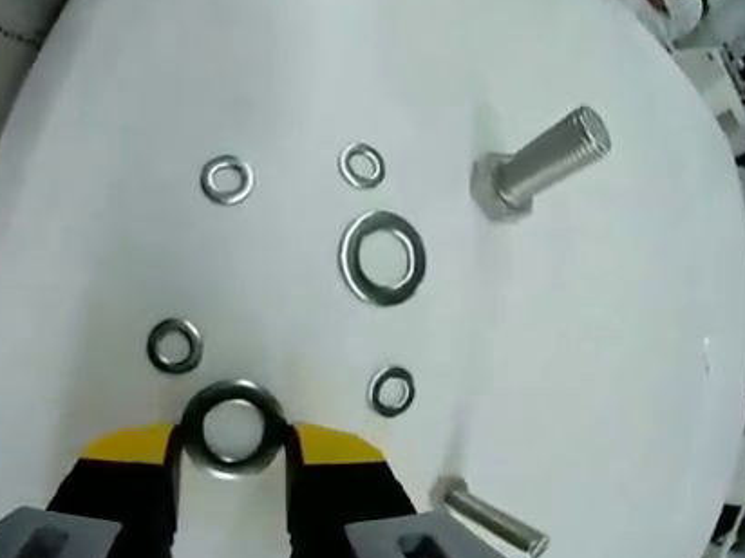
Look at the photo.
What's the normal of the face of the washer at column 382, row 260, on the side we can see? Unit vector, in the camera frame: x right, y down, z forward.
(0.37, -0.16, -0.91)
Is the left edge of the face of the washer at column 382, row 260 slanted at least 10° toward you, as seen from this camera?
Yes
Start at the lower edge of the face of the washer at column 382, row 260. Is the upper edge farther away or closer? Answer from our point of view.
Farther away
